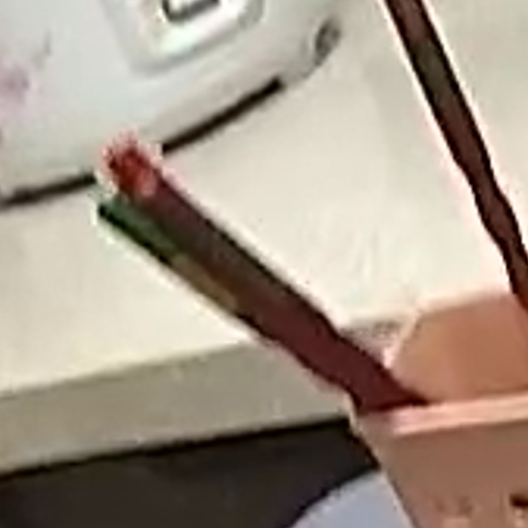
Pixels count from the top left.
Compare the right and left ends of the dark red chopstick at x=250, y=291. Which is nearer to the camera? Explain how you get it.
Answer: Ends: right x=407, y=417; left x=95, y=166
Axis, left to right (right, down, forward): (0.74, 0.60, 0.29)
Result: the left end
